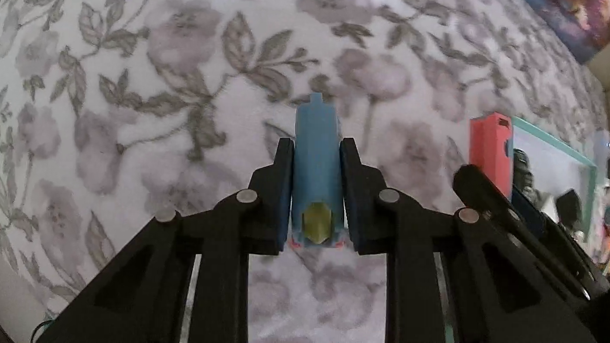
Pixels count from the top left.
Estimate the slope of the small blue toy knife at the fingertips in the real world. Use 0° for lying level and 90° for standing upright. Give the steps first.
Ends: lower (315, 246); upper (316, 93)
Axis, upper to lower (right, down, forward): x=-0.03, y=0.91, z=-0.42
Up: x=0.19, y=-0.03, z=-0.98
Result: 22°.
